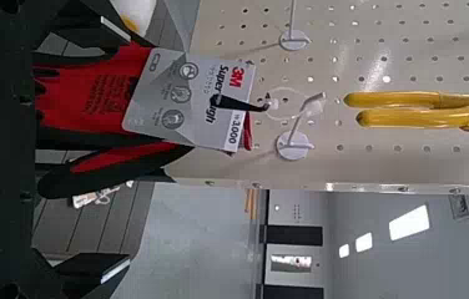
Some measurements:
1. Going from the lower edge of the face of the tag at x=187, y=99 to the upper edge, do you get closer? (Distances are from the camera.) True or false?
False.
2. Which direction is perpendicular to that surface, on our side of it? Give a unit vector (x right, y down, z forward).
x=-0.01, y=-0.31, z=-0.95
